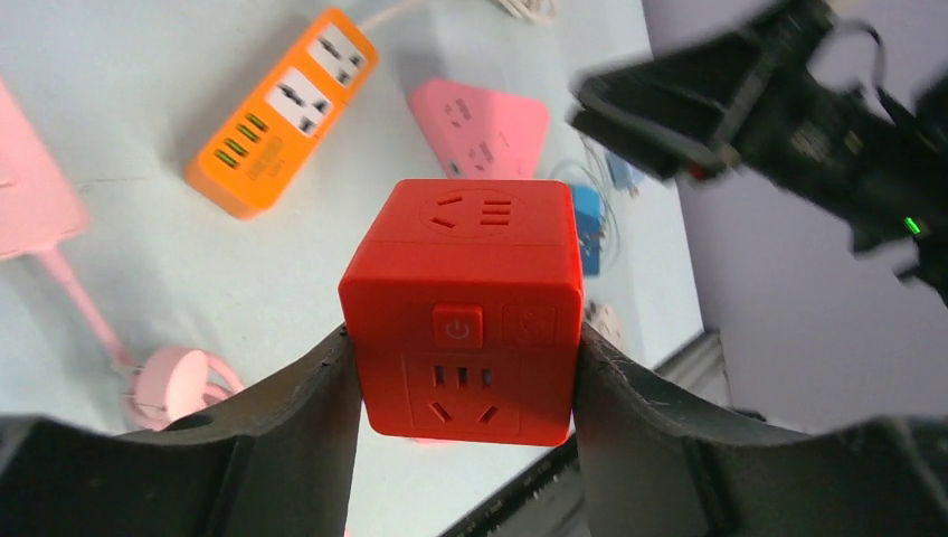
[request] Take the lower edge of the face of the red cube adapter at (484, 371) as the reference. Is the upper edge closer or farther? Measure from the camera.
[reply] closer
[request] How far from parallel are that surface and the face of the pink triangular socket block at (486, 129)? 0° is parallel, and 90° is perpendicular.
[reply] 48°
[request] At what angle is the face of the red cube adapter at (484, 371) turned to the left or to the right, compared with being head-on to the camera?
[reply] left by 6°
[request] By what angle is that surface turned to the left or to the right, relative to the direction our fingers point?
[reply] left by 5°
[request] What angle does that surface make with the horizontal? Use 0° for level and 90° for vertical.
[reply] 60°
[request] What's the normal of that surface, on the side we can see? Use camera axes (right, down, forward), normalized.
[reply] x=-0.10, y=0.53, z=-0.84
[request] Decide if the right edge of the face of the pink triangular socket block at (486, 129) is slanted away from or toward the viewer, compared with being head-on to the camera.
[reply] away
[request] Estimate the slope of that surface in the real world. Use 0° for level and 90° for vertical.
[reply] 12°
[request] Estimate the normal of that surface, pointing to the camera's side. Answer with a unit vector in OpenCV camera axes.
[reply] x=0.55, y=0.03, z=-0.84
